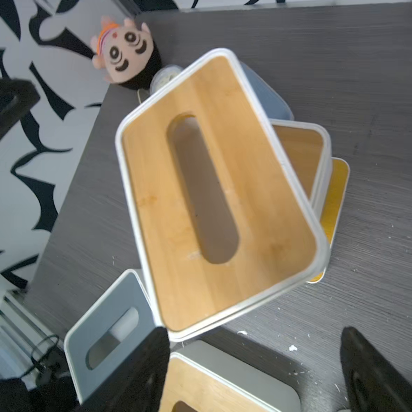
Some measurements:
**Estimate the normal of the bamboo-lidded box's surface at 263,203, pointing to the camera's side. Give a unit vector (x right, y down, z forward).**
[-0.54, -0.21, -0.81]

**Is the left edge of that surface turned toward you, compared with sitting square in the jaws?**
No.

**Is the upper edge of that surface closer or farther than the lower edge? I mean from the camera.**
Farther.

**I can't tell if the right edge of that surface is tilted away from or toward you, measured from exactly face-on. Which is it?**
Toward me.

